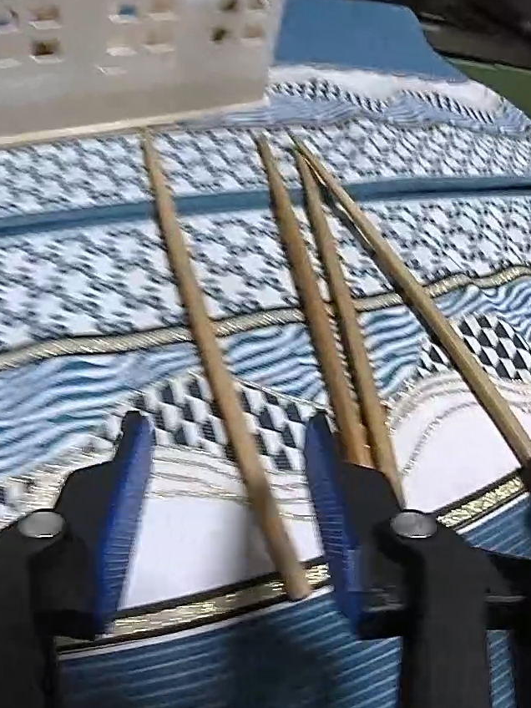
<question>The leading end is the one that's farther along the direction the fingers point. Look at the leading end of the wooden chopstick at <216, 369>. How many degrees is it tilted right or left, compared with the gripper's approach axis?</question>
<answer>20° left</answer>
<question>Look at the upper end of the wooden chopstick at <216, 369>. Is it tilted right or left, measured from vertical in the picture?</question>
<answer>left</answer>
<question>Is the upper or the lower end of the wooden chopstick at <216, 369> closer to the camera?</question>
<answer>the lower end</answer>
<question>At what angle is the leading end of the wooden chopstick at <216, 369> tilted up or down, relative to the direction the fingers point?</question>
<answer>37° up</answer>
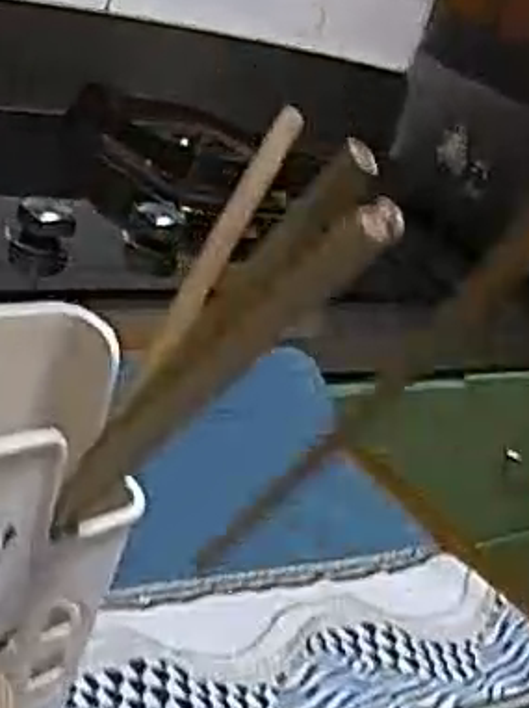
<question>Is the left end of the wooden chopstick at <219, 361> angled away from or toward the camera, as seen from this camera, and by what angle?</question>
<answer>39° away from the camera</answer>
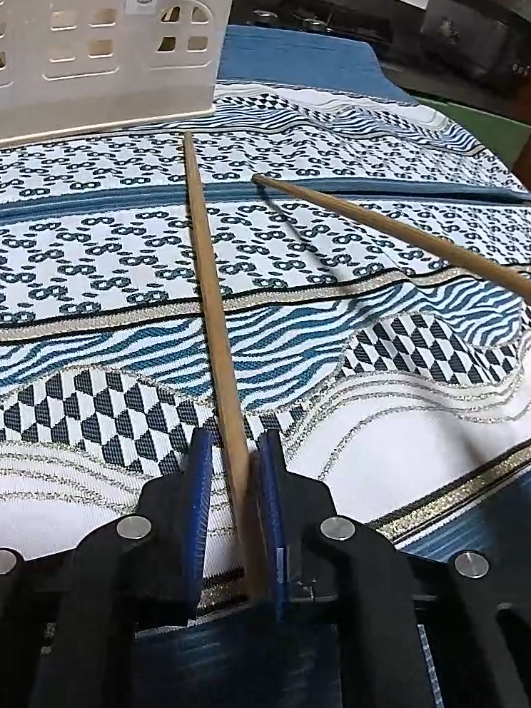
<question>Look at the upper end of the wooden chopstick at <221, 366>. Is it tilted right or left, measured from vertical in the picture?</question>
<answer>left</answer>
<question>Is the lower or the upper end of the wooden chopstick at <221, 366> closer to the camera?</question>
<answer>the lower end</answer>
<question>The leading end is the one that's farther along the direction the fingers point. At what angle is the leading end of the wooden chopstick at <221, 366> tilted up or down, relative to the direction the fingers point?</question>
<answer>38° up</answer>
